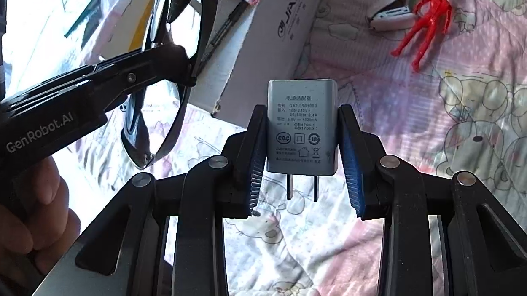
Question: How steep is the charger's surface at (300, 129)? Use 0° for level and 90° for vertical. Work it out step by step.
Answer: Normal (right, down, forward): [-0.38, 0.09, -0.92]
Up: [-0.39, -0.10, -0.91]
Result: 11 degrees

